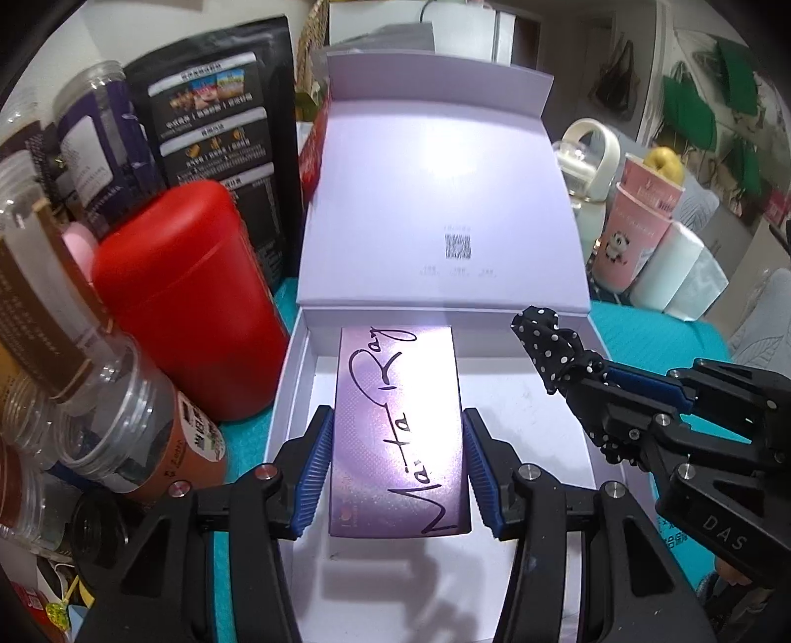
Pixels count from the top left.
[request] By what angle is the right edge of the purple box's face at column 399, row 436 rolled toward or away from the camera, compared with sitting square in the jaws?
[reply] 0 deg.
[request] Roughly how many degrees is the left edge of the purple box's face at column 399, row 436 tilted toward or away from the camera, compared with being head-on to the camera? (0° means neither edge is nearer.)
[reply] Toward the camera by 2 deg.
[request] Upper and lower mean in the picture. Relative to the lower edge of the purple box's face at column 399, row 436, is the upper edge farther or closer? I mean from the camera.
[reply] Farther.
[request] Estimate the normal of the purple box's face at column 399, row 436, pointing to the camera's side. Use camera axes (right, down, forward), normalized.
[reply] [0.03, -0.58, -0.81]
